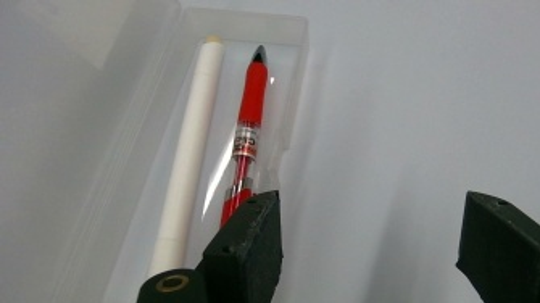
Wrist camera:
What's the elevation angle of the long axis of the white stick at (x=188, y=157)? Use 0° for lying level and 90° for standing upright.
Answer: 1 deg
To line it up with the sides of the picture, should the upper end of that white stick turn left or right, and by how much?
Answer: Turn it 12 deg left
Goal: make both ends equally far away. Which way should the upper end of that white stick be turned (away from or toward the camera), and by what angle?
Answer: Turn it 30 deg toward the camera
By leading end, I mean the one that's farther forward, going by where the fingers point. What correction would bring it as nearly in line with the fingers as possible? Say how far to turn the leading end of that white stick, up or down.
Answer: Turn it 49 deg down
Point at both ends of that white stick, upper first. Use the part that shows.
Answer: (x=214, y=36) and (x=163, y=277)
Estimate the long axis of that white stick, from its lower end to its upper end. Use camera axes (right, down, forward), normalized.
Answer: x=0.10, y=-0.86, z=0.50
